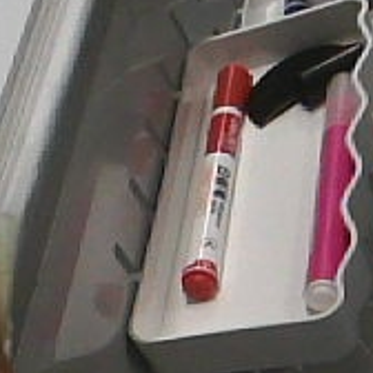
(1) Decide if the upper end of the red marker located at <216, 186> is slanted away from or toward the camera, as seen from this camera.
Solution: away from the camera
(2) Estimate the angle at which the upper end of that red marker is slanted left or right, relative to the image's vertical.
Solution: 8° right
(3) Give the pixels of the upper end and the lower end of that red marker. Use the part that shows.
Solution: <233, 65> and <200, 301>
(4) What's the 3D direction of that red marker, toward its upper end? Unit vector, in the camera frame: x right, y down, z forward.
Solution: x=0.08, y=-0.66, z=0.74
